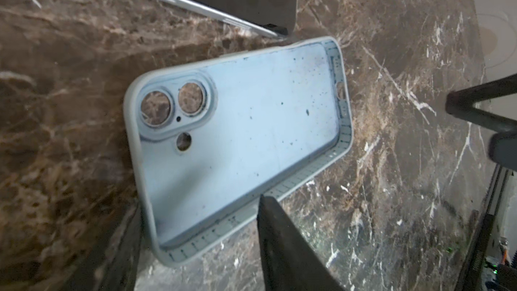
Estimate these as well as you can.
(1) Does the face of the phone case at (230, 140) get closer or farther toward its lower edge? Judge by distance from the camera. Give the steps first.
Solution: Normal (right, down, forward): [0.70, 0.13, -0.70]
Result: farther
